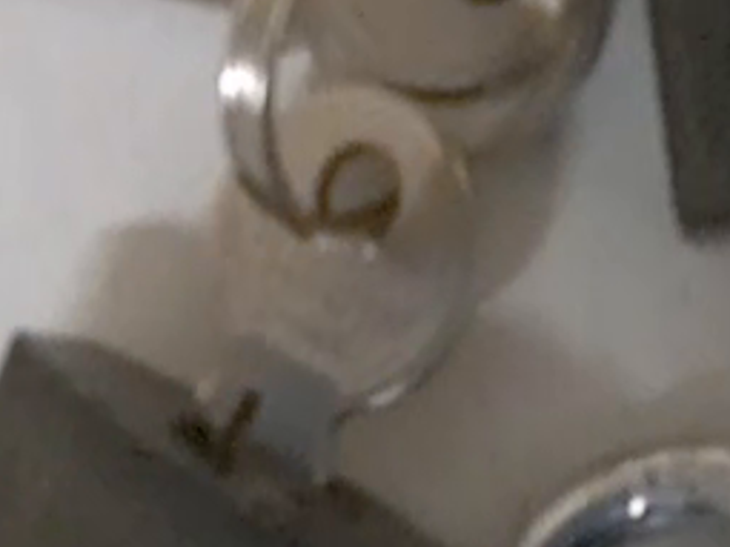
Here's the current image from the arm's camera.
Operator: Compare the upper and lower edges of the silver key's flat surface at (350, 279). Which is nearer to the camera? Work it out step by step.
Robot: Normal (right, down, forward): [-0.31, -0.23, -0.92]
Result: Lower
